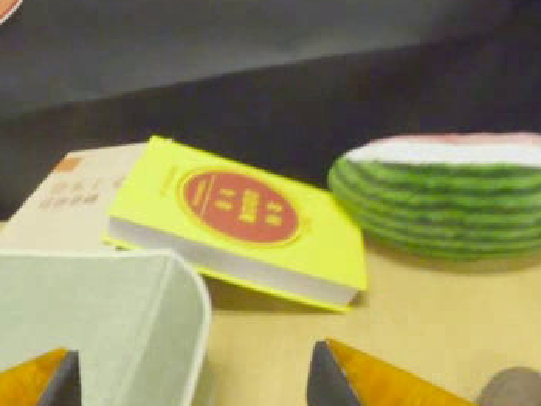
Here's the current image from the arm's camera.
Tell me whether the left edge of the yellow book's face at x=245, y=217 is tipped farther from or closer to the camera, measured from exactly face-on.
closer

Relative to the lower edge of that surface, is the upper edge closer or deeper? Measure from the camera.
deeper

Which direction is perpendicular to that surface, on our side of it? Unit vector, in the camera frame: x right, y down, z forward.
x=0.34, y=-0.76, z=-0.56

